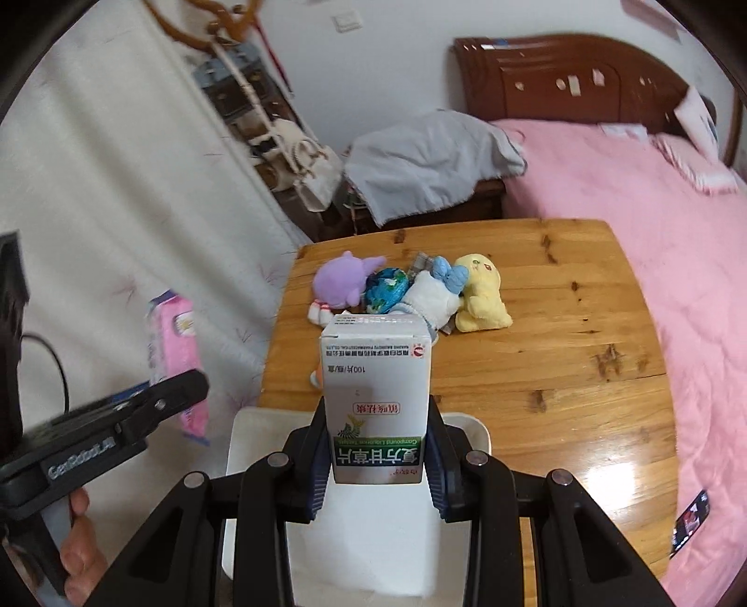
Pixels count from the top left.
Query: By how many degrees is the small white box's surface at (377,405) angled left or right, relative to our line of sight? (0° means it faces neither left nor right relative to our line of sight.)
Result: 2 degrees left.
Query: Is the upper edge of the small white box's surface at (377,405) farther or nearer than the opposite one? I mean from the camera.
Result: Nearer.
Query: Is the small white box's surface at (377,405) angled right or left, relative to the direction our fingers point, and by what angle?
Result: 3 degrees left.
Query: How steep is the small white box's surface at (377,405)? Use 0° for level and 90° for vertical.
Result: 43 degrees.
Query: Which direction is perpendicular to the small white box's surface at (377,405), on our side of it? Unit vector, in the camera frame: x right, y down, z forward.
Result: [-0.05, 0.12, -0.99]
